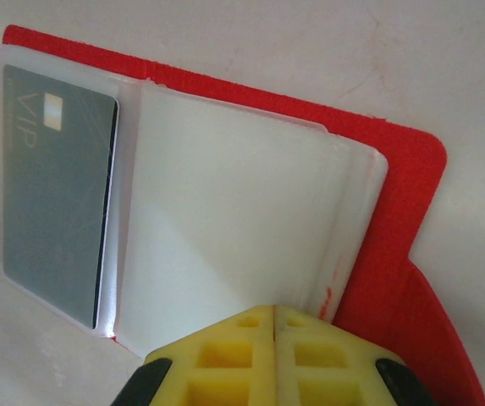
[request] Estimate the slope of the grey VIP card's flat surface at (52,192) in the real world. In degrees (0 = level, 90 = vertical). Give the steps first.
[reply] Normal (right, down, forward): [-0.48, 0.18, -0.86]
Up: [-0.48, 0.19, -0.85]
Result: 1 degree
